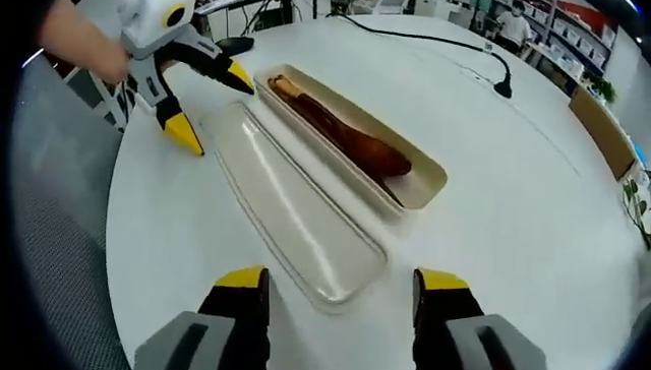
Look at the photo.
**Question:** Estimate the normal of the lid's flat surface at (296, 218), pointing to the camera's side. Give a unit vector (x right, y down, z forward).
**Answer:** x=-0.04, y=-0.57, z=-0.82

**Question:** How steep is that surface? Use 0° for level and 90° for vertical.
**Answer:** 0°

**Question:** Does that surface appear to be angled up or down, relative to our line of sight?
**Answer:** up

